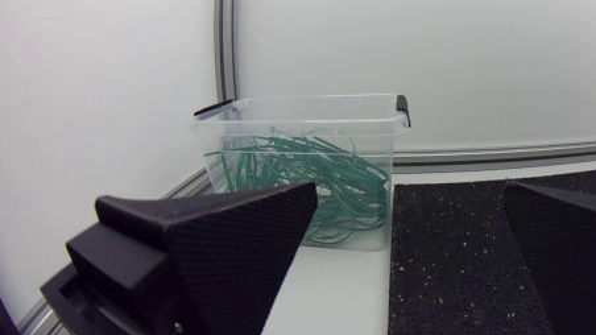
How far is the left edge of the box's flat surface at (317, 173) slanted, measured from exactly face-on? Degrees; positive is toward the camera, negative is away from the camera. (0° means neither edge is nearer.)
-20
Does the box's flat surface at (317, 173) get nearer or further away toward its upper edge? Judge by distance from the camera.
nearer
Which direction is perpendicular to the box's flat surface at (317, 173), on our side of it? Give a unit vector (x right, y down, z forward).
[-0.34, 0.49, -0.80]
